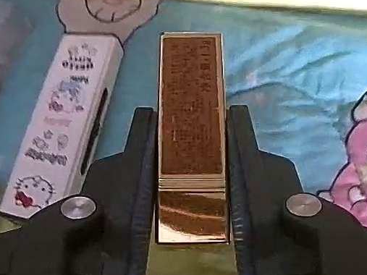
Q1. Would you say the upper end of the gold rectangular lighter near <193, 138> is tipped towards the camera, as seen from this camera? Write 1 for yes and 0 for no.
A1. 0

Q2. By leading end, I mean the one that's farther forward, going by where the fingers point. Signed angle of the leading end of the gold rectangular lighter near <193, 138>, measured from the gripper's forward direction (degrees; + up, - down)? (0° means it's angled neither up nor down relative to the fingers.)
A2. 36

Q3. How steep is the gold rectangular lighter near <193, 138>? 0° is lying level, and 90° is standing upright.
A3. 1°

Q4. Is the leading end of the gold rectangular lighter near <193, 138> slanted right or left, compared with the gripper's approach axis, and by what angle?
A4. right by 1°

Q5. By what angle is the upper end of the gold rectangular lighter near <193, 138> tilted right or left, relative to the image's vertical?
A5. right by 1°

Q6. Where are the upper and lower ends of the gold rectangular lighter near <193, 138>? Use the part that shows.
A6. <195, 32> and <192, 243>

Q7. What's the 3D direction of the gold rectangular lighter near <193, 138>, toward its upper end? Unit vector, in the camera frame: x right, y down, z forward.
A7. x=0.02, y=-0.92, z=0.38

